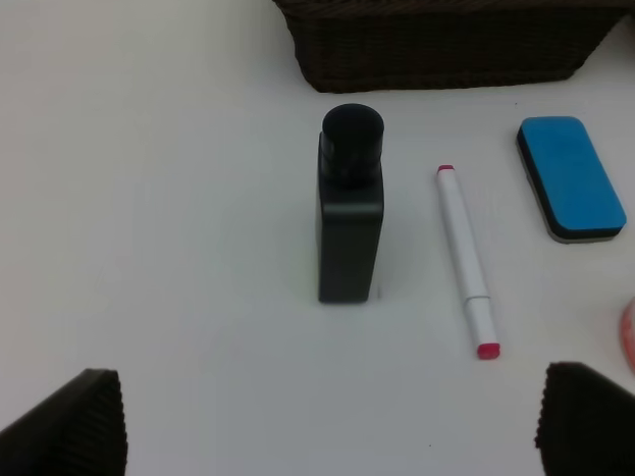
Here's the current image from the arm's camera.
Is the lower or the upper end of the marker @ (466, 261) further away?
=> the upper end
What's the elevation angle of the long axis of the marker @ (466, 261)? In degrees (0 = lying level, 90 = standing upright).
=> 0 degrees
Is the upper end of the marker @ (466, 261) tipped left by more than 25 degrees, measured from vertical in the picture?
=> no
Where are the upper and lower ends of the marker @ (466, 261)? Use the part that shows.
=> (442, 165) and (490, 359)
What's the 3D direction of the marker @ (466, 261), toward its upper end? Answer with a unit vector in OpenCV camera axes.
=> [-0.06, -0.82, 0.58]
